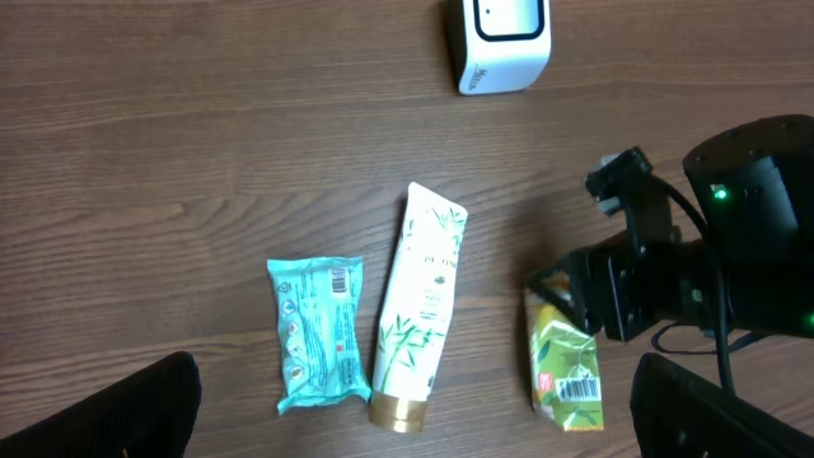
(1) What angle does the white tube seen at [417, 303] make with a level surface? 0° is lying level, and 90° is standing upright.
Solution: 4 degrees.
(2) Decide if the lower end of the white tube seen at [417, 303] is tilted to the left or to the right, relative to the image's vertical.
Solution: Left.
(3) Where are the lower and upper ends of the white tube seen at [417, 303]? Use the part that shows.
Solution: [393, 430] and [438, 187]
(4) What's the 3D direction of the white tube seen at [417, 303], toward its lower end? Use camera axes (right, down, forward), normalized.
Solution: [-0.19, 0.94, -0.28]
